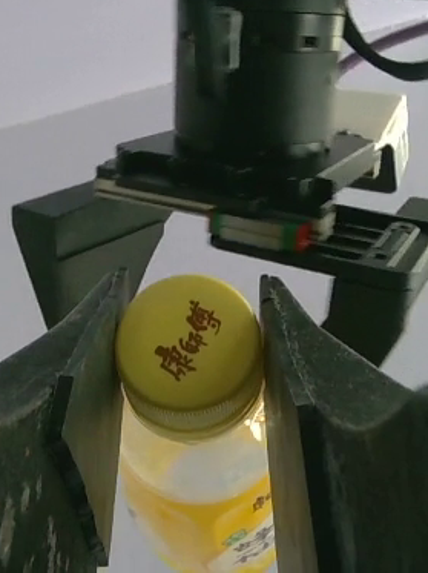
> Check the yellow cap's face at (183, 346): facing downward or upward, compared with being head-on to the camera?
up
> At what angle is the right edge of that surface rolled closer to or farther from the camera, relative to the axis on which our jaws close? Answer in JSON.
{"direction": "farther", "degrees": 3}
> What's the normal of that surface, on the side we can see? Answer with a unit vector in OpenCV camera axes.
[0.02, -0.33, -0.94]
